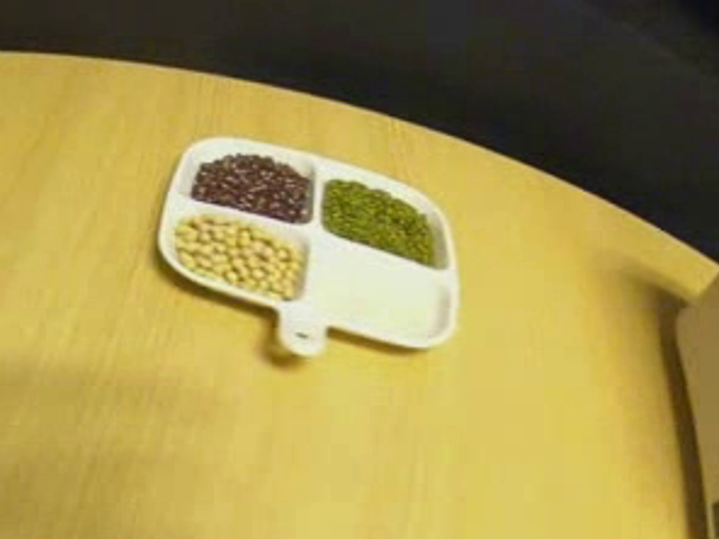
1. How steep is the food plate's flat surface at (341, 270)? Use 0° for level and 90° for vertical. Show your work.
Normal (right, down, forward): (0.23, -0.72, -0.65)
Up: (0.27, -0.71, -0.65)
Result: 3 deg
